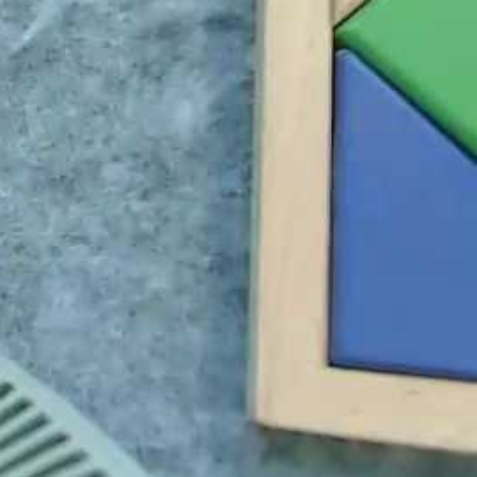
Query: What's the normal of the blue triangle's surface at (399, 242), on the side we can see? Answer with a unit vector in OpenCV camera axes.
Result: [0.12, -0.13, -0.98]
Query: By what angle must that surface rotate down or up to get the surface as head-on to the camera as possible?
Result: Turn it down by 7°.
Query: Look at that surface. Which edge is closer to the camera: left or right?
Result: Left.
